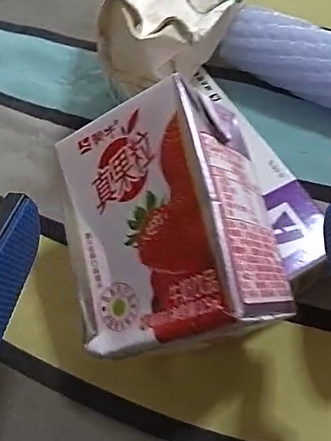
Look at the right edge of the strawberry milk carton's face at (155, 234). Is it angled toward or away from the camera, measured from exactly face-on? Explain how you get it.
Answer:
Normal (right, down, forward): [-0.57, -0.13, -0.81]
Result: toward the camera
